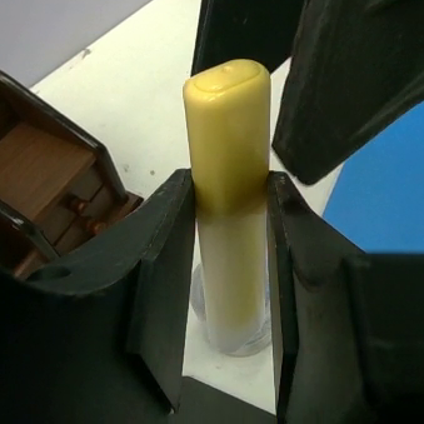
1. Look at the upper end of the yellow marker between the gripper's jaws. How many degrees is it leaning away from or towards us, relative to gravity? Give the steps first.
Ends: upper (224,59); lower (237,354)
Axis, lower to upper (right, down, forward): x=-0.06, y=-0.70, z=-0.72
Up: x=-0.18, y=-0.52, z=-0.83
Result: 10 degrees away
